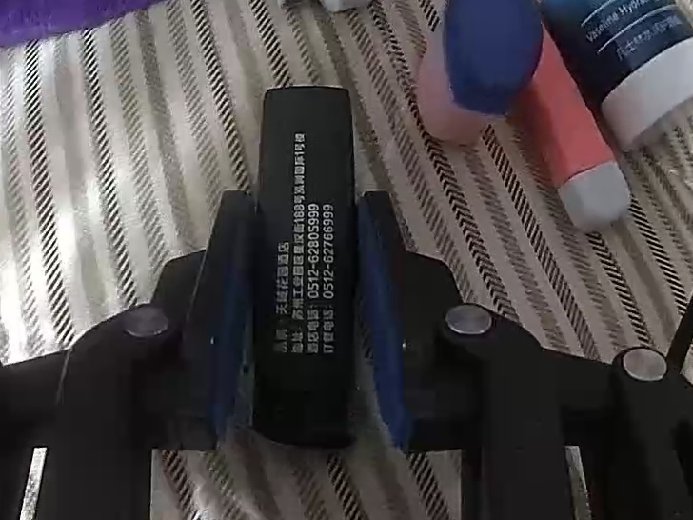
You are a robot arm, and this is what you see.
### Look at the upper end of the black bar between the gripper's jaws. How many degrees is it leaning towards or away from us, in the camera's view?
away by 15 deg

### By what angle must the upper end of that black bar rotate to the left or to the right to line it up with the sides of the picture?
turn it left by 3 deg

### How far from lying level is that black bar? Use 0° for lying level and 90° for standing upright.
1 deg

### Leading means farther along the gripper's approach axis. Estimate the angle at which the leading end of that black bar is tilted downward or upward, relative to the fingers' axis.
up by 41 deg

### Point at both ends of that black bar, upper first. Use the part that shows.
(x=314, y=85) and (x=296, y=448)

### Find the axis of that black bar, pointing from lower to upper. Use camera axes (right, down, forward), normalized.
[0.02, -0.97, 0.25]

